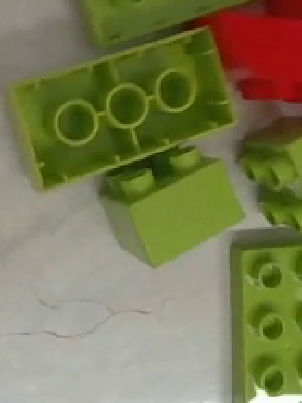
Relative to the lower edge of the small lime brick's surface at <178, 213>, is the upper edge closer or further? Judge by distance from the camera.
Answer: Closer
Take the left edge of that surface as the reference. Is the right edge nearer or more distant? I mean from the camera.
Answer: More distant
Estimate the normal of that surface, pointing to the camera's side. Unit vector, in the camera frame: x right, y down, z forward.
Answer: [0.30, 0.15, -0.94]
